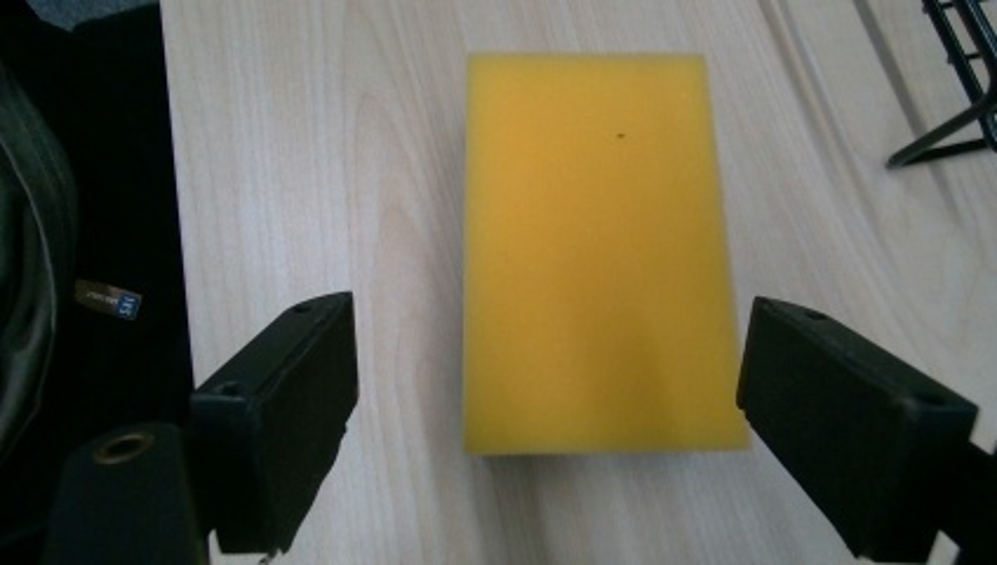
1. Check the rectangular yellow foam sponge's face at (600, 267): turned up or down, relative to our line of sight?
Up.
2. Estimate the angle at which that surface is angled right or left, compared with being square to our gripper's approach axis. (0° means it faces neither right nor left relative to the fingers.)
0 degrees.
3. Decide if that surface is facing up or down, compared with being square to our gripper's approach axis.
Up.
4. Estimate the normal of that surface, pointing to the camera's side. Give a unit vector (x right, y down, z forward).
(0.01, -0.23, -0.97)
